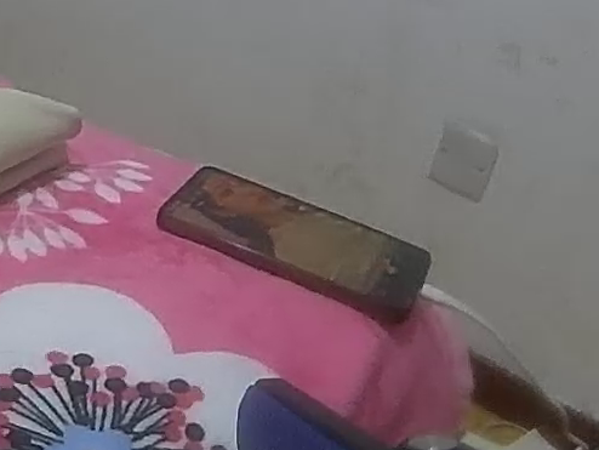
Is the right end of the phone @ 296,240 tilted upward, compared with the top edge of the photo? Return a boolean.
false
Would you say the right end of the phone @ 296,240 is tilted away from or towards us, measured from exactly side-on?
towards us
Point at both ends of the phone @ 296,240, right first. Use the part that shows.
423,296 and 168,186
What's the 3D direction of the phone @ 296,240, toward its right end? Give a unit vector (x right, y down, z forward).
x=0.91, y=0.38, z=-0.15
